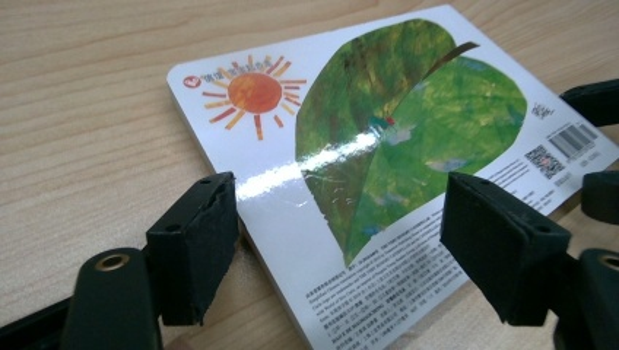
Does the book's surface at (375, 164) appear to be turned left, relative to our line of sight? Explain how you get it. Normal (right, down, forward): [0.15, -0.49, -0.86]
Result: no
